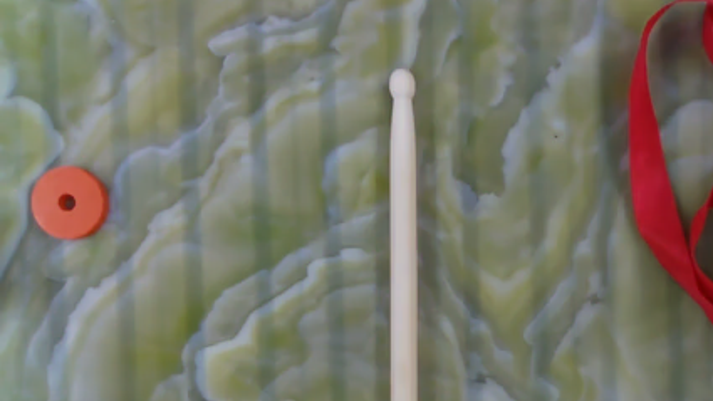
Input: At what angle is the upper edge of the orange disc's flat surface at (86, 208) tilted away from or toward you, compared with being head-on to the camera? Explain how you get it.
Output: Normal (right, down, forward): x=-0.18, y=-0.12, z=-0.98
Result: away by 6 deg
